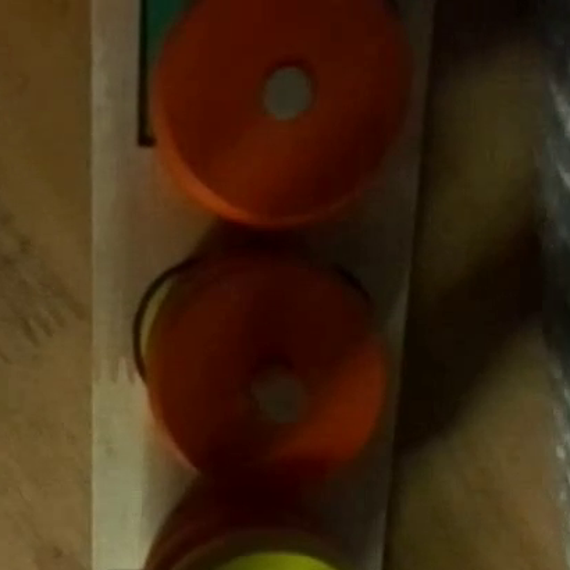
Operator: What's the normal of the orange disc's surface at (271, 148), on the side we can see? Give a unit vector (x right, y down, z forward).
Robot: x=0.08, y=0.13, z=-0.99
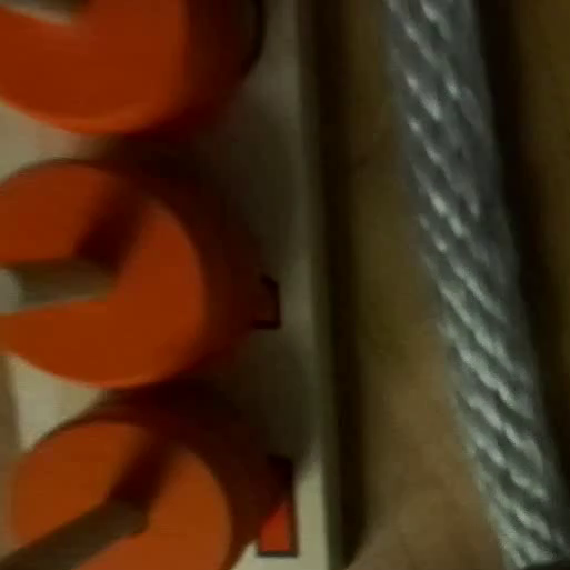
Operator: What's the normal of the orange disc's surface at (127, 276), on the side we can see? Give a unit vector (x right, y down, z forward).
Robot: x=-0.29, y=0.13, z=-0.95
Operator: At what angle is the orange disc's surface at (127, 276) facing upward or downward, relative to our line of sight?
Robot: 8 deg down
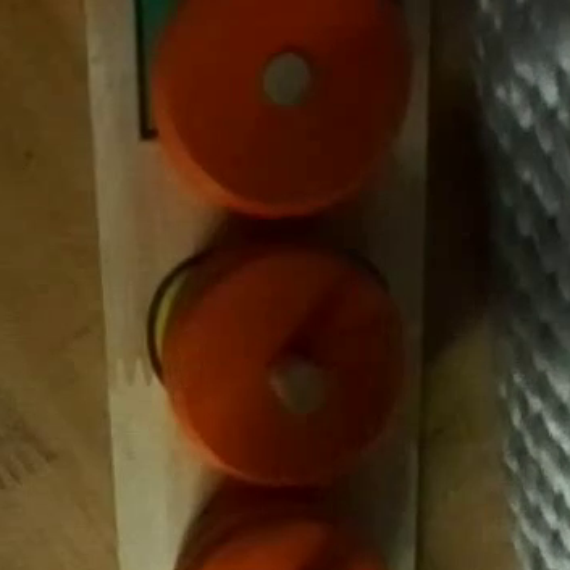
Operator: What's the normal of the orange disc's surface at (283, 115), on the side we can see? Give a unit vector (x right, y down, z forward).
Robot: x=0.18, y=0.11, z=-0.98
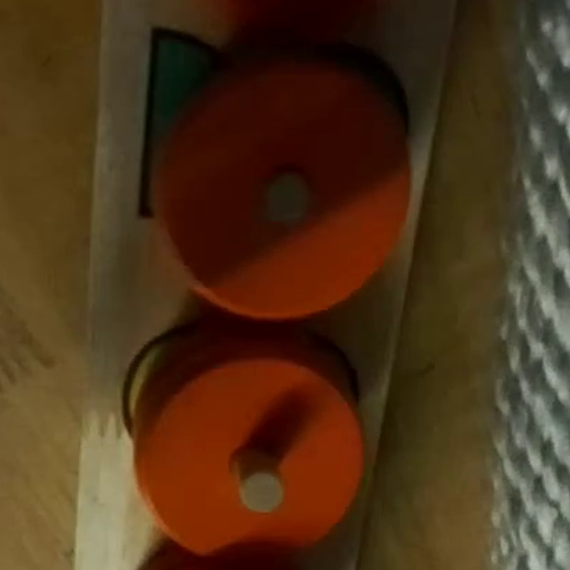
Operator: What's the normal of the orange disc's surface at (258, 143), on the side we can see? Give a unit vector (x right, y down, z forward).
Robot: x=0.18, y=0.21, z=-0.96
